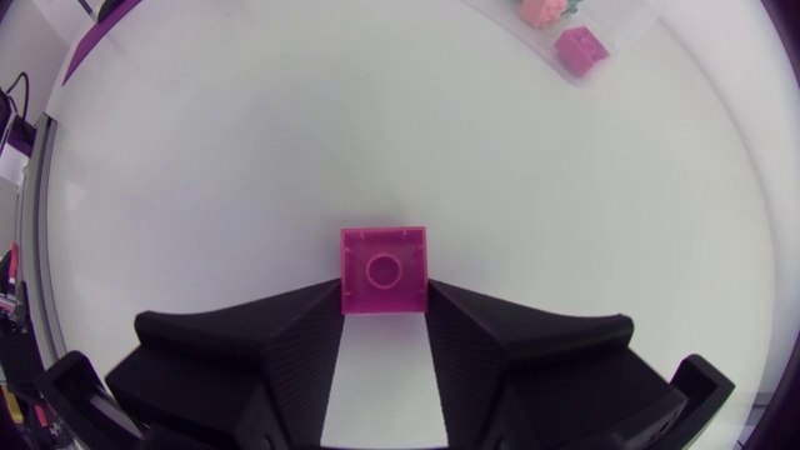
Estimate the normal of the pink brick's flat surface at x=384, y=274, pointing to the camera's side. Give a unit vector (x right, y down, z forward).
(0.02, -0.13, -0.99)
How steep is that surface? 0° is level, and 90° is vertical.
5°
